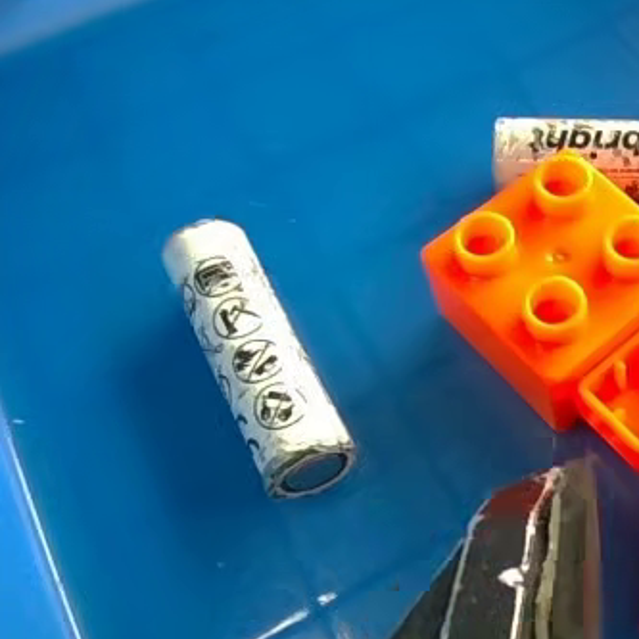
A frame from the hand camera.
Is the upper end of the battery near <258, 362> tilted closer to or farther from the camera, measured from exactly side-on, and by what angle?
36 degrees farther
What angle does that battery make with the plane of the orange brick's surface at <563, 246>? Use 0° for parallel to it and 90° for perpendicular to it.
2 degrees
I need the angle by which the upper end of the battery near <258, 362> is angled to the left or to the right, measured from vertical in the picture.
24 degrees left
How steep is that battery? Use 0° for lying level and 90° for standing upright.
1 degree
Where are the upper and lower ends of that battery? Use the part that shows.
<195, 223> and <317, 492>
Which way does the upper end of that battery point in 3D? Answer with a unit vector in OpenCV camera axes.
x=-0.34, y=-0.73, z=0.59
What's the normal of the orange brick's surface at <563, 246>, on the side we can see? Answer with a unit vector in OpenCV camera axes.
x=-0.33, y=-0.47, z=-0.82
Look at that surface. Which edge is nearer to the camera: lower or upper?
Lower
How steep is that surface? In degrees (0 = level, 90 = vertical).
2 degrees
